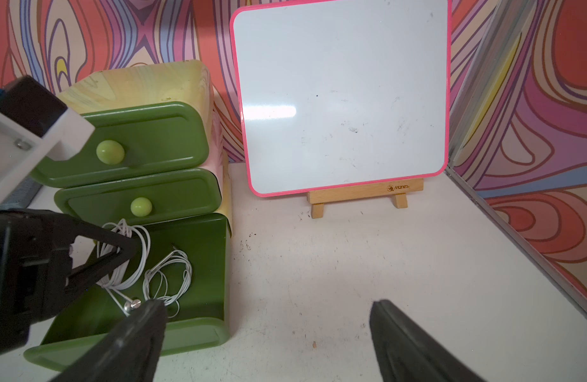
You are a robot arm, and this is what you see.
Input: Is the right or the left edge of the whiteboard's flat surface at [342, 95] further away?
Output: Right
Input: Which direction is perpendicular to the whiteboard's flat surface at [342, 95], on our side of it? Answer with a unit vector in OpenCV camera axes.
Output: [0.14, 0.16, -0.98]
